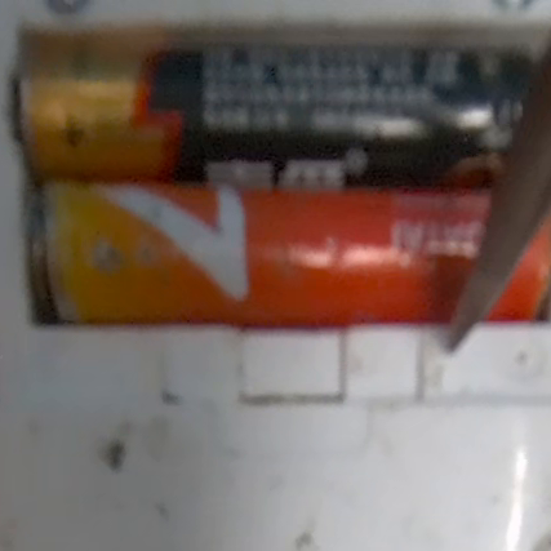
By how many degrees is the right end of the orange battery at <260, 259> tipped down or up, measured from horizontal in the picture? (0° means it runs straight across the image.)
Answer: 1 deg down
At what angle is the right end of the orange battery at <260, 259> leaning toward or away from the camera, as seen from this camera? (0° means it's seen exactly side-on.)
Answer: 2 deg toward
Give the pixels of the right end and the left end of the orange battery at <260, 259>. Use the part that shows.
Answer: <482, 262> and <34, 257>
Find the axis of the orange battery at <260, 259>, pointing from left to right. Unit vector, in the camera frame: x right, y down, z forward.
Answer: [1.00, 0.00, -0.03]
